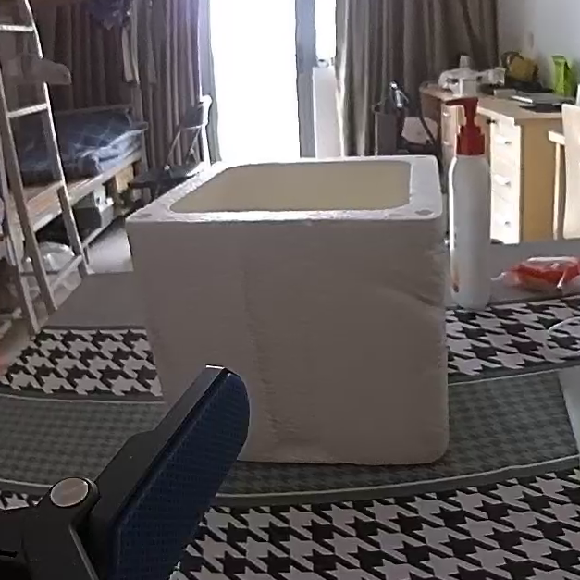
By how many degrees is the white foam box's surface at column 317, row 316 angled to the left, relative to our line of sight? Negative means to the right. 10
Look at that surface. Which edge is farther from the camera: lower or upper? the lower edge
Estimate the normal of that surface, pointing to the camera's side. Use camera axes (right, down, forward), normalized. (-0.20, 0.40, -0.89)
